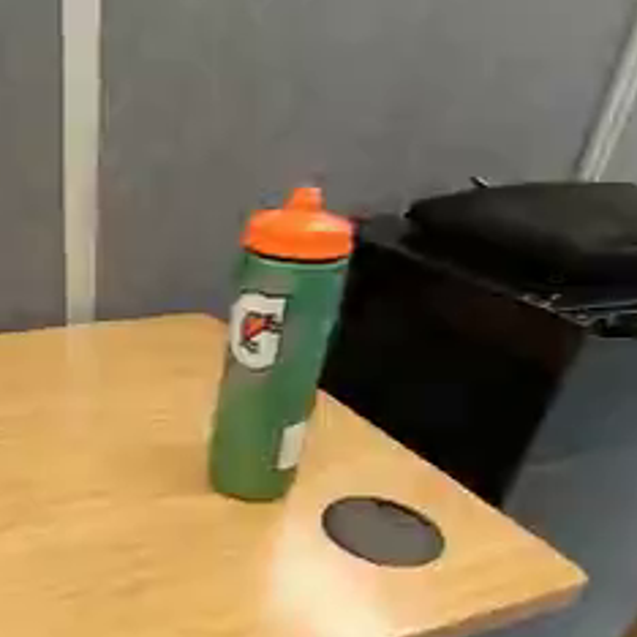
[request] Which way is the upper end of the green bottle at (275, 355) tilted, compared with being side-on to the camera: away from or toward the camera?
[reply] toward
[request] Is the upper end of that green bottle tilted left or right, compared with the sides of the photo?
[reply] right
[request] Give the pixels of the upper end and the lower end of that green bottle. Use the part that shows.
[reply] (309, 188) and (245, 499)
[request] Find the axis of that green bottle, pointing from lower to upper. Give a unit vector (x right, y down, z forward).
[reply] (0.18, -0.94, -0.30)
